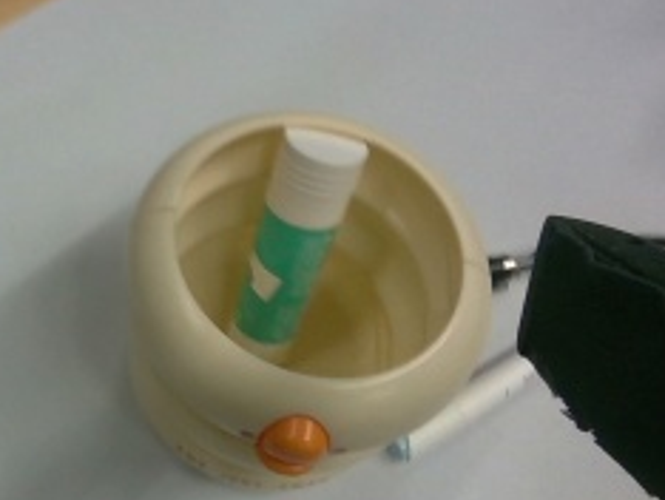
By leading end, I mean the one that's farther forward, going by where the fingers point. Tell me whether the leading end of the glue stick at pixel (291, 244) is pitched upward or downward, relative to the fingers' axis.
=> Down.
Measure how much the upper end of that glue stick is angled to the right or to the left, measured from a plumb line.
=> Left by 5 deg.
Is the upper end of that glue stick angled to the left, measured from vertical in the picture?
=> No.
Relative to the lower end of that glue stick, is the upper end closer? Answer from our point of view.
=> Yes.
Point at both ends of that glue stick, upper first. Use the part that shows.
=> (329, 132) and (254, 356)
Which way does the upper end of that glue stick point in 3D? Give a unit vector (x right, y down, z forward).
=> [0.28, -0.71, -0.64]
